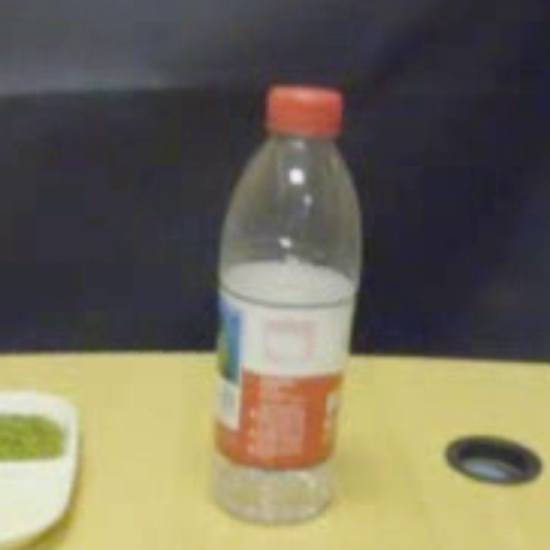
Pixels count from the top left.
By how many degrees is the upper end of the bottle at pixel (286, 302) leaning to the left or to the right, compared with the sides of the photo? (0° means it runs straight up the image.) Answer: to the right by 4°
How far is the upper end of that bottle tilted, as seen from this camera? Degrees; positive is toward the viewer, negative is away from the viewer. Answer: 14
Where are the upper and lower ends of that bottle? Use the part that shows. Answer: (303, 86) and (271, 522)
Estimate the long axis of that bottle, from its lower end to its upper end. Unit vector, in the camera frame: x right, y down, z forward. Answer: [0.05, -0.98, -0.19]
